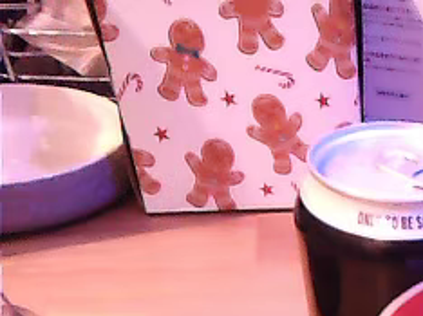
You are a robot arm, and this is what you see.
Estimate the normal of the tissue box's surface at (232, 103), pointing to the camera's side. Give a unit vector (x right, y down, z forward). (-0.07, 0.41, -0.91)
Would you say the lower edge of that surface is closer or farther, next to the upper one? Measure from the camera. farther
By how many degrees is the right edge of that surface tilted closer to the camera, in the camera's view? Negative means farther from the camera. 3
